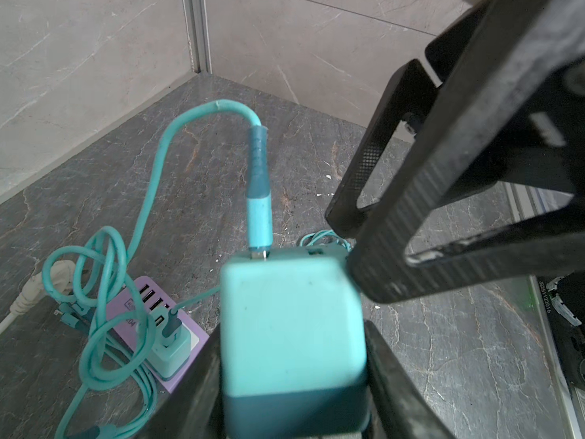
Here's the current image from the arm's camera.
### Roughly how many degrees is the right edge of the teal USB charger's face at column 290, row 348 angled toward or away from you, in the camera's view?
Away by 1°

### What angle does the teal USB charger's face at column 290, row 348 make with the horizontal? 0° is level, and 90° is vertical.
36°

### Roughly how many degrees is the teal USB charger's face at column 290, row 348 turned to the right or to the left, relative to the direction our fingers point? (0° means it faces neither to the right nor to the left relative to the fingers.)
Right by 2°

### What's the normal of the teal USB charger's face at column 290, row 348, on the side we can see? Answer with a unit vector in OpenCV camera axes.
(0.02, -0.02, -1.00)

